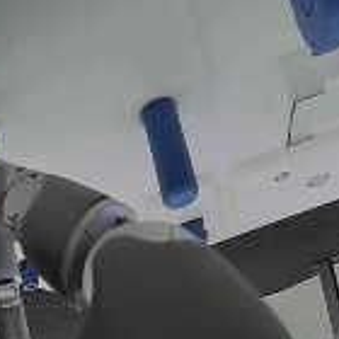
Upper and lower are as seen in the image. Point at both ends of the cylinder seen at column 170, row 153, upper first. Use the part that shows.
column 154, row 100 and column 184, row 206
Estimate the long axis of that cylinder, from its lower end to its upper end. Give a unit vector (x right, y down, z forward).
[-0.29, -0.86, 0.43]
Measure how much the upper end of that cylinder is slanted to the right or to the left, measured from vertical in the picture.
16 deg left
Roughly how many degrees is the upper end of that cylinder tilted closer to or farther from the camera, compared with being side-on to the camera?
28 deg farther
